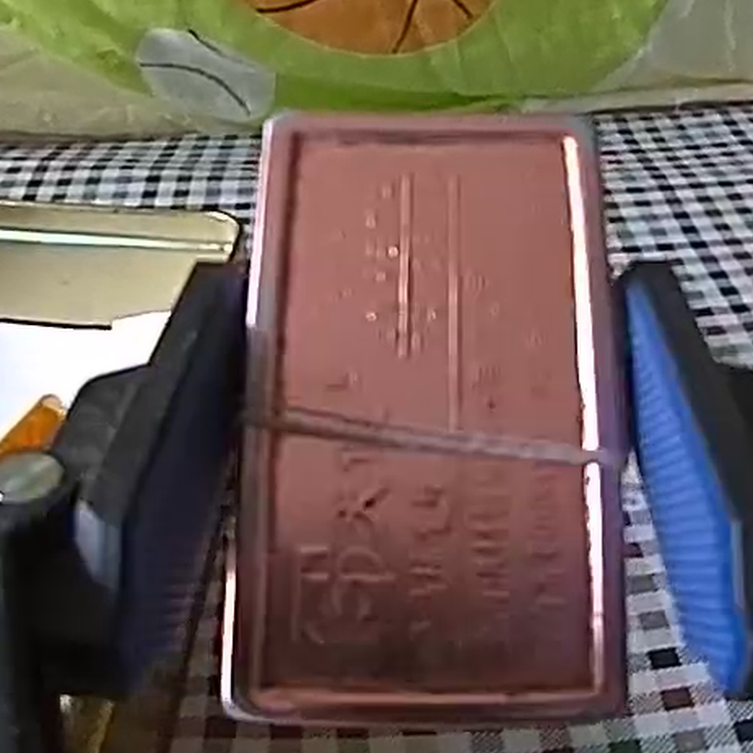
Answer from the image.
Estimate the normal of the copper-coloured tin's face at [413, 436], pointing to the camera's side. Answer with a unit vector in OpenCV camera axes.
x=-0.05, y=-0.31, z=-0.95
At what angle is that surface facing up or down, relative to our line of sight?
Up by 14°.
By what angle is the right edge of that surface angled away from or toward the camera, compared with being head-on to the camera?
Toward by 1°.
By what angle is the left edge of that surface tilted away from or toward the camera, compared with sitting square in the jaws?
Away by 1°.
